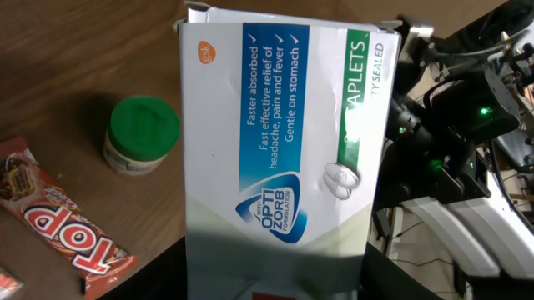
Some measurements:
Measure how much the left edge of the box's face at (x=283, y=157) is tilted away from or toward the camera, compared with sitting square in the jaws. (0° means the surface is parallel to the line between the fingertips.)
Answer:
0°.
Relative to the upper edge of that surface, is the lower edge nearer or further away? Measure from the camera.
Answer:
Further away.
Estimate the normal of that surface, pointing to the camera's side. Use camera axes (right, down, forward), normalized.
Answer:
[-0.01, 0.19, -0.98]
